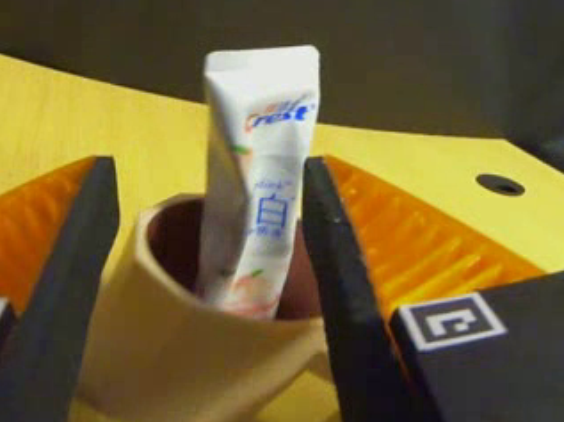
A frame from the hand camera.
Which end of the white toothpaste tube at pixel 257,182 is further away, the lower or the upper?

the lower end

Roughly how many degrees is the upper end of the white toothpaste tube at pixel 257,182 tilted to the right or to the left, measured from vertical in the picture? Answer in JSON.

{"direction": "right", "degrees": 8}

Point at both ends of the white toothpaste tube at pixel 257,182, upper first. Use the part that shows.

275,43 and 235,318

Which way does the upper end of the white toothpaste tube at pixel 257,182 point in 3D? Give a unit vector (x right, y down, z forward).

x=0.11, y=-0.83, z=-0.55

